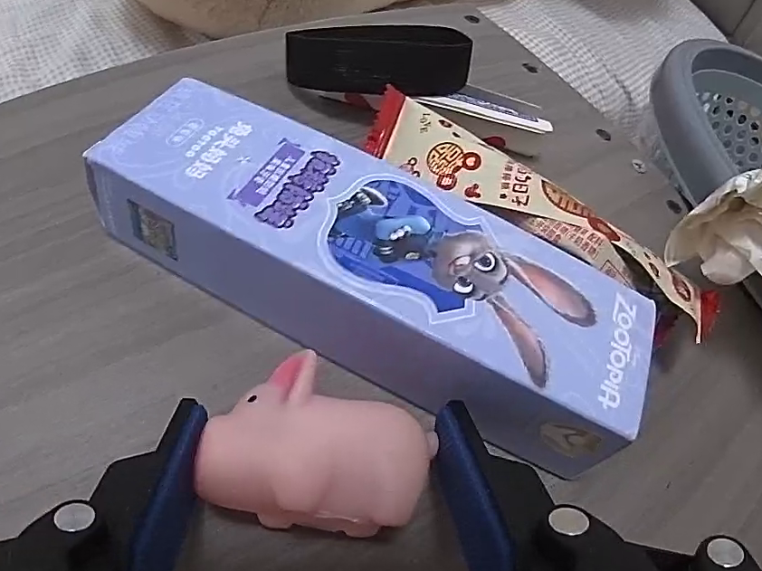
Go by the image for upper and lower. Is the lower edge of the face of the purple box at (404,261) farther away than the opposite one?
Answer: no
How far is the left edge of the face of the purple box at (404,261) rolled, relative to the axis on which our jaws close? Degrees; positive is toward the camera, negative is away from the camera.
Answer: 7
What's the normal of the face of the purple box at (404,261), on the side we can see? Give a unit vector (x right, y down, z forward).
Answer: [0.22, -0.56, -0.80]
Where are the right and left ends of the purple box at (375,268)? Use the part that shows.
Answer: (648,413) and (98,127)
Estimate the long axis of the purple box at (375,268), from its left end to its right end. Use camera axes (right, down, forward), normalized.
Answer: [0.88, 0.46, -0.09]
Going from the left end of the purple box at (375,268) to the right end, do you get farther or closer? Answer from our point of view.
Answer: closer
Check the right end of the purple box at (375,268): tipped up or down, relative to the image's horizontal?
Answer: down
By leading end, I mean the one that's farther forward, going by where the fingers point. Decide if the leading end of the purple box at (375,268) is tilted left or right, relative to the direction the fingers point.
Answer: left
